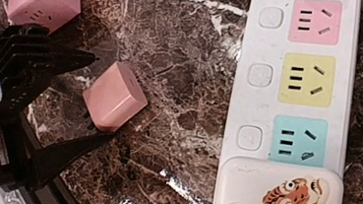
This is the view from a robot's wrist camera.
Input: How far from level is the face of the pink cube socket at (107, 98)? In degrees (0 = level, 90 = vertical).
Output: 4 deg
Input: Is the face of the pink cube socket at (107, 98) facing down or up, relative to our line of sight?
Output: Up
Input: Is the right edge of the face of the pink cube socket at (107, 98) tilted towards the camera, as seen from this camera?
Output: Yes
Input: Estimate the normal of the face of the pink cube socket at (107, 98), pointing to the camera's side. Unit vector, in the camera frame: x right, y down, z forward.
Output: [-0.49, -0.18, -0.85]
